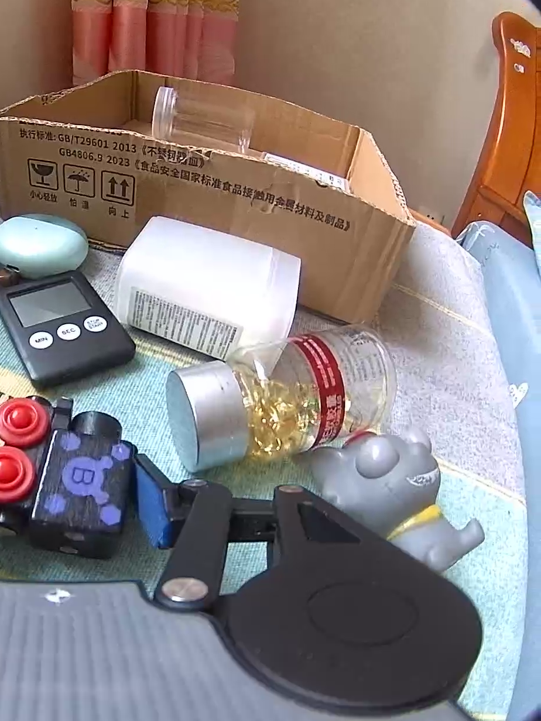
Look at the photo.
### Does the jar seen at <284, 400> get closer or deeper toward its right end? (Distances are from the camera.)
Deeper.

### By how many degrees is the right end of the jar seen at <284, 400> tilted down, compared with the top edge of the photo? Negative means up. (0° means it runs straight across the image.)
-16

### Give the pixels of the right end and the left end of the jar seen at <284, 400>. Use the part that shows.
<394, 366> and <170, 429>

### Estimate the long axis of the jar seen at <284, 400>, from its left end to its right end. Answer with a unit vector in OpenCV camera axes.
(0.89, -0.21, 0.41)

